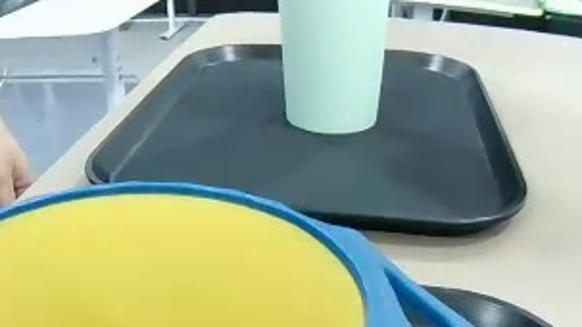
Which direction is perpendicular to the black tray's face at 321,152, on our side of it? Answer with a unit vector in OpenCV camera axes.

[0.02, -0.91, -0.41]

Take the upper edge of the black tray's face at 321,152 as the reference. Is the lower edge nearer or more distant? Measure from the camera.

Nearer

